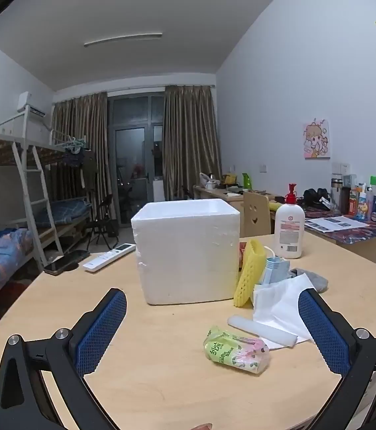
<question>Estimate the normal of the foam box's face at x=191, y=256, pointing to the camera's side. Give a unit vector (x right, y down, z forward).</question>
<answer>[0.03, 0.21, -0.98]</answer>
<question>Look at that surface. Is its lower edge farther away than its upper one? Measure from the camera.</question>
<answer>yes</answer>
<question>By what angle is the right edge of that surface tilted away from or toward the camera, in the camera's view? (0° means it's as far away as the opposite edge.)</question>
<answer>away by 3 deg</answer>
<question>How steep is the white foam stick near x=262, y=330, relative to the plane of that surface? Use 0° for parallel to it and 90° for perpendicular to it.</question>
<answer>45 deg</answer>
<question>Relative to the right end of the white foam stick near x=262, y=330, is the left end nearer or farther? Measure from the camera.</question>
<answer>farther</answer>
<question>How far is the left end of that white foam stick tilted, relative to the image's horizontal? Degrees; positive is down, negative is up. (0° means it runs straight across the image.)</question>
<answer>-19</answer>
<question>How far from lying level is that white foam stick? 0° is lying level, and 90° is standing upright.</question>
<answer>1 deg</answer>
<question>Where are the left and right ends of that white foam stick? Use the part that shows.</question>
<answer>x=228, y=317 and x=296, y=341</answer>
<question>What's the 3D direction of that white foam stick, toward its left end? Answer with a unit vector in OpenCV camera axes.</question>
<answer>[-0.73, -0.10, 0.68]</answer>
